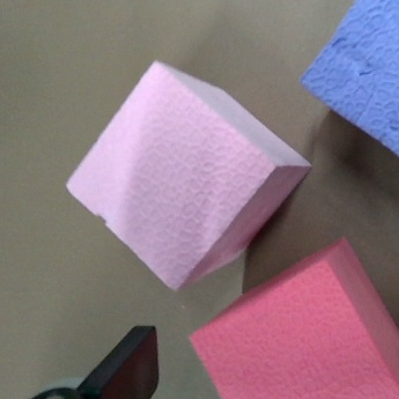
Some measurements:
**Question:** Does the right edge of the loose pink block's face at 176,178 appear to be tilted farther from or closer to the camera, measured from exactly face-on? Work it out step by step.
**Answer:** Normal (right, down, forward): [-0.41, 0.05, -0.91]
Result: closer

